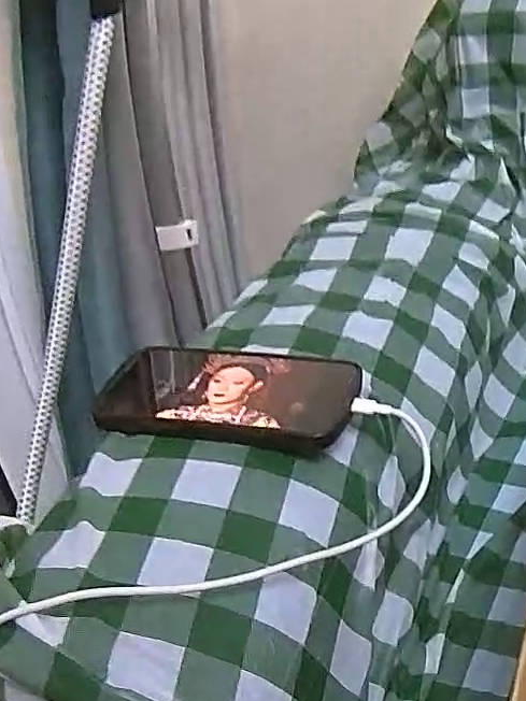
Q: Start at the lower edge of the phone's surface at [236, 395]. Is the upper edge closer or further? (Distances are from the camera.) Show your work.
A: Normal (right, down, forward): x=-0.10, y=-0.85, z=-0.51
Result: further
